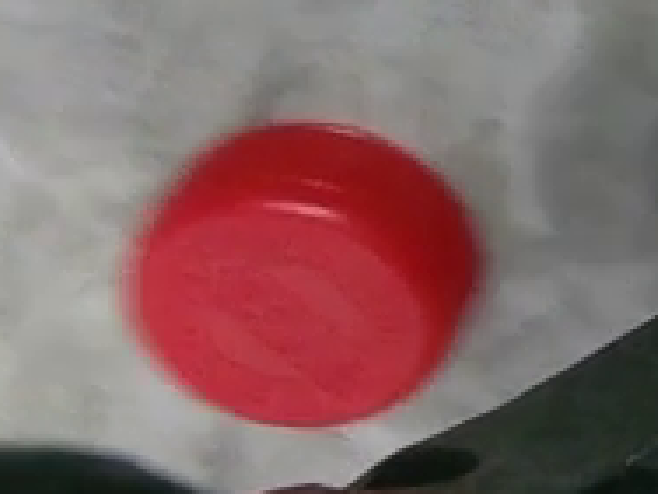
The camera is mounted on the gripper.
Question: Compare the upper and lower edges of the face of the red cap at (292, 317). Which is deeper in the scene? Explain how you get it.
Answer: Normal (right, down, forward): [-0.31, 0.53, -0.79]
Result: Lower.

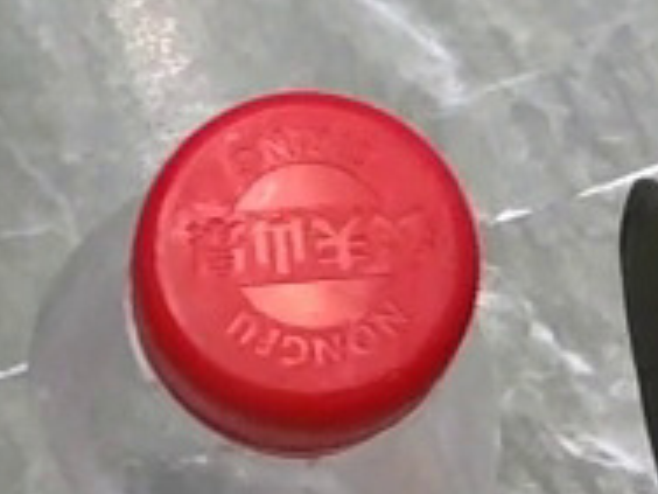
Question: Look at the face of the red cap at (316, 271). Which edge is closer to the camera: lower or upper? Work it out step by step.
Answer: Normal (right, down, forward): [0.07, -0.28, -0.96]
Result: Lower.

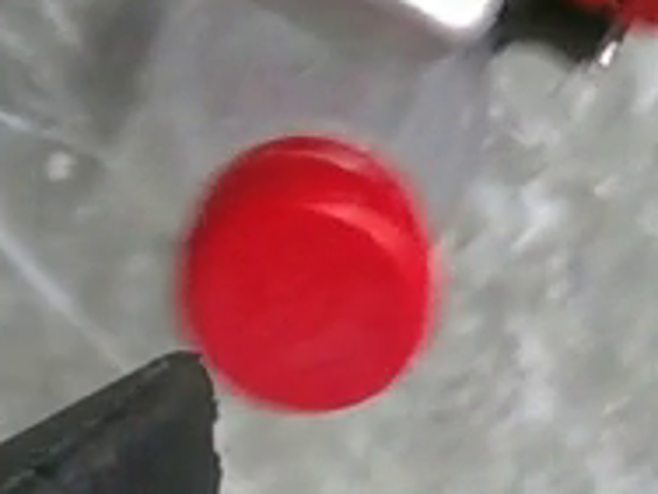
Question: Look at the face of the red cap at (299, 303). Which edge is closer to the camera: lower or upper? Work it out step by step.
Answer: Normal (right, down, forward): [0.01, 0.36, -0.93]
Result: Upper.

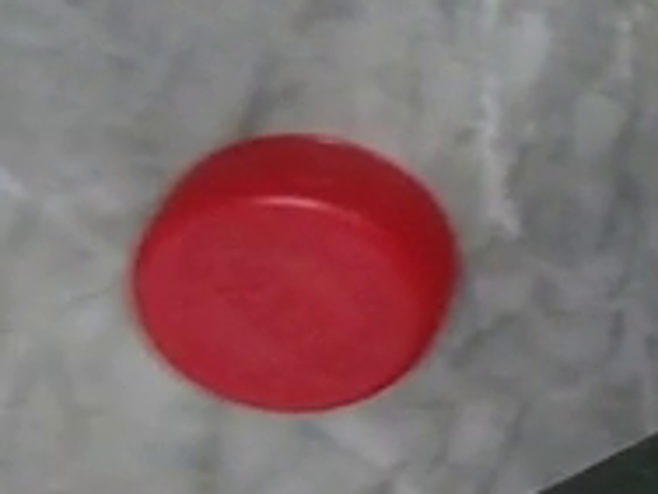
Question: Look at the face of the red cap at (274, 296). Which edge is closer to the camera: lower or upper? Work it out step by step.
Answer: Normal (right, down, forward): [-0.18, 0.46, -0.87]
Result: Upper.

